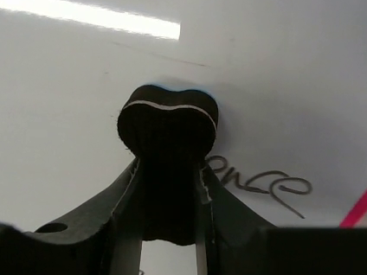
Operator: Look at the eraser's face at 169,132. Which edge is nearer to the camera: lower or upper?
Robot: upper
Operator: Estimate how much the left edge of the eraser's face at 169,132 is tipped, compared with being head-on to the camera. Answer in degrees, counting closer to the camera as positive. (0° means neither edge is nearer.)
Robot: -6
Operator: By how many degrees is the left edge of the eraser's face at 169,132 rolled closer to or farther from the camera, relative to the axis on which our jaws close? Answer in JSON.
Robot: {"direction": "farther", "degrees": 2}
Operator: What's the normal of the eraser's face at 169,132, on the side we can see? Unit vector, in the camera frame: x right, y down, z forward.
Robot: (-0.05, 0.38, -0.92)
